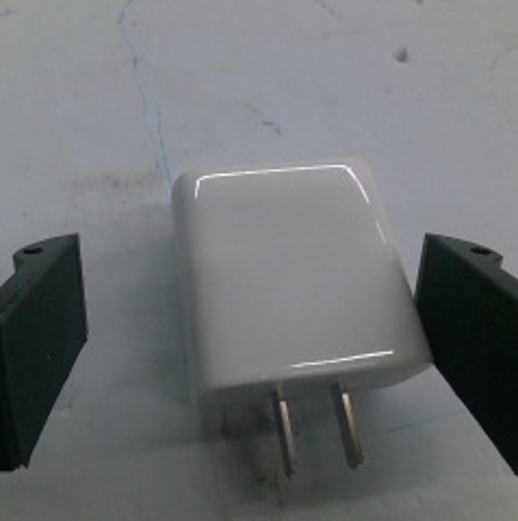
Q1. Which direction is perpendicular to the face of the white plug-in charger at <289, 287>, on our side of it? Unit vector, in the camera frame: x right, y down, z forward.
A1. (0.14, -0.42, -0.90)

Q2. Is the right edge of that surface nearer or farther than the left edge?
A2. Farther

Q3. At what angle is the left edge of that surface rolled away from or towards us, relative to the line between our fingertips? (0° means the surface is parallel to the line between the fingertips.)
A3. 2 deg towards

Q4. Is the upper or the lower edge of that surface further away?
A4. Upper

